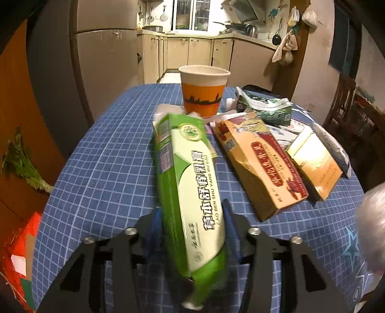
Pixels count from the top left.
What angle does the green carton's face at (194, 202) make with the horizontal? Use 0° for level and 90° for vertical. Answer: 19 degrees
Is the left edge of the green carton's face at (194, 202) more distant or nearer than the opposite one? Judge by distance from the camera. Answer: Nearer
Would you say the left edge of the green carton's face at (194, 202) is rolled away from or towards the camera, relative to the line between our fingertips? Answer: Towards the camera
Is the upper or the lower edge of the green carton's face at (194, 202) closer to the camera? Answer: The lower edge
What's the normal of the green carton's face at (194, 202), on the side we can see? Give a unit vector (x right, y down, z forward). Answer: (0.37, -0.56, -0.74)
